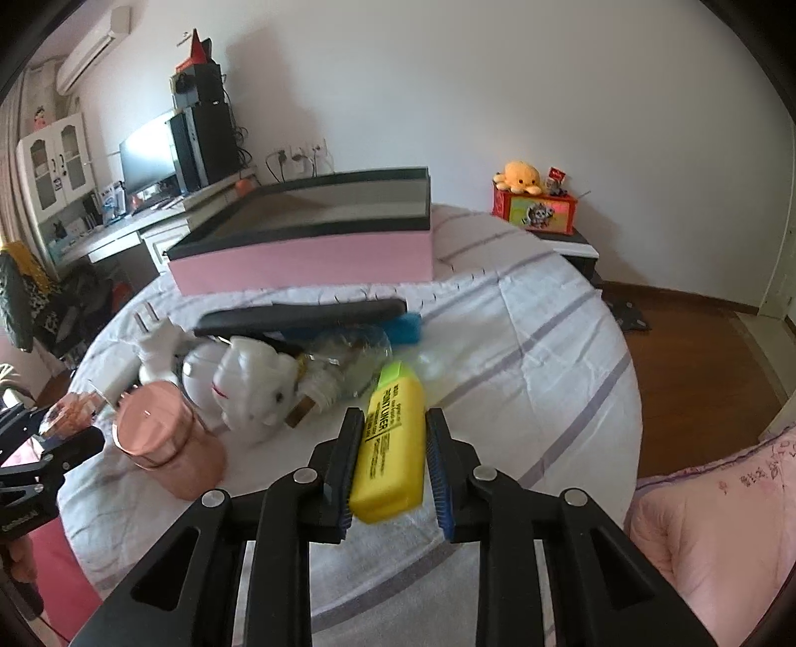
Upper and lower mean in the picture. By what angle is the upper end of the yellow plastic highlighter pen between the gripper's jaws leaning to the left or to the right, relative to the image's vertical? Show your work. Ends: upper (406, 362); lower (380, 526)
Result: Right by 9°.
